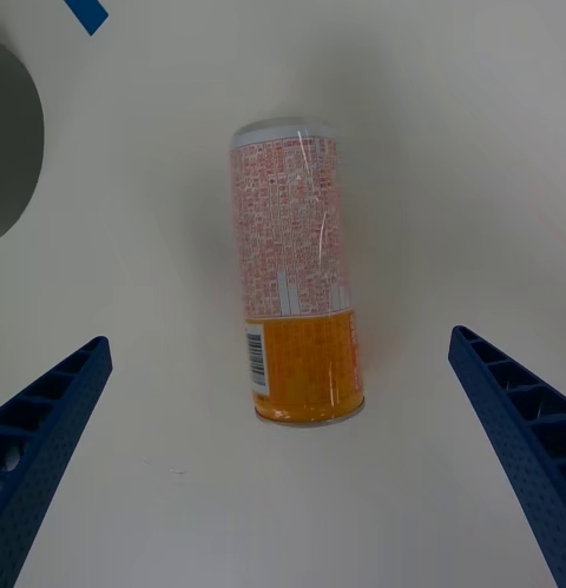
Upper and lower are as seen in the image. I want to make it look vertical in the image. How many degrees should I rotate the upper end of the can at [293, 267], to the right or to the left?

Turn it right by 6°.

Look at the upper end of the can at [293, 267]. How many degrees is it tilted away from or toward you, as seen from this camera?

Toward by 3°.

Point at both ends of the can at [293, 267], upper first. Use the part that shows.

[277, 120] and [309, 424]

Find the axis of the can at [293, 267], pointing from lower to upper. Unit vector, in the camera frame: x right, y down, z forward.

[-0.10, -0.99, -0.10]

